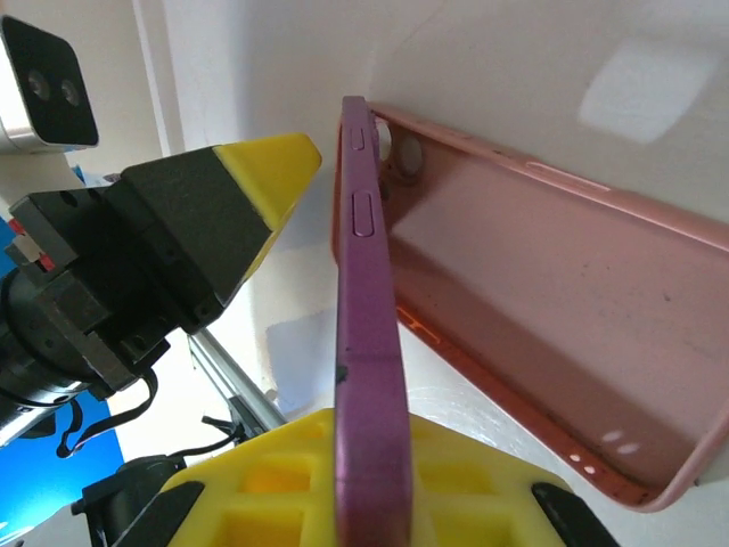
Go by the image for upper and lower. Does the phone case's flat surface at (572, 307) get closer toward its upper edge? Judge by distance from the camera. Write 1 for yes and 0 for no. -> 1
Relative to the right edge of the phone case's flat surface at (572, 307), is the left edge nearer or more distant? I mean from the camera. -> more distant
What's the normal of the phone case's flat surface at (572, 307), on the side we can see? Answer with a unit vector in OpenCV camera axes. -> (-0.82, 0.22, -0.53)
